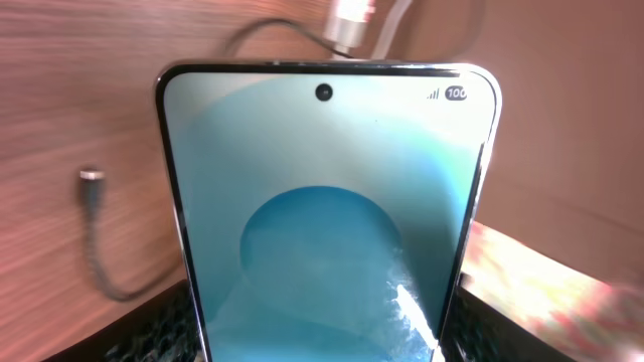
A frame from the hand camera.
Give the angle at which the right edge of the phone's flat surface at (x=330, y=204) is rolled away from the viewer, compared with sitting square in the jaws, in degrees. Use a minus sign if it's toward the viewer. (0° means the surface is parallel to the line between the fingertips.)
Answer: -2
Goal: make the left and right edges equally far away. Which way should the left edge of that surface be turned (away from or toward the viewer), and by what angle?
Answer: 0°
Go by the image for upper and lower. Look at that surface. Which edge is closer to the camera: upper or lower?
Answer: upper
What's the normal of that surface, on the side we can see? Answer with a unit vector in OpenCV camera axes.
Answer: [-0.03, 0.38, -0.93]
